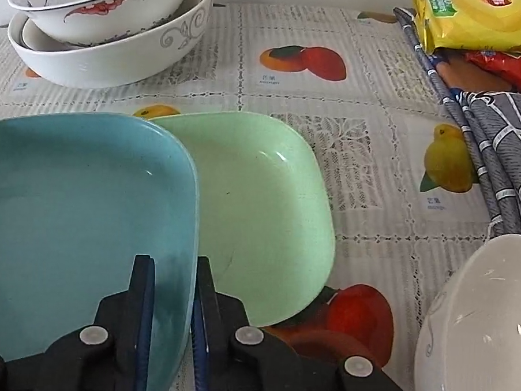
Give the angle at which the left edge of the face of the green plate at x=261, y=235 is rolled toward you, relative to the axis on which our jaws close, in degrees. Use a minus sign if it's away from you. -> -8
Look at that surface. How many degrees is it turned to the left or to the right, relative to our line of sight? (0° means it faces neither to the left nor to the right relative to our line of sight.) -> right by 5°
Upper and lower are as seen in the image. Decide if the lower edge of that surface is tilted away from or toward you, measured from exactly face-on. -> toward
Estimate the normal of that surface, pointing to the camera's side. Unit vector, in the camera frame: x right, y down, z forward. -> x=0.07, y=-0.52, z=-0.85
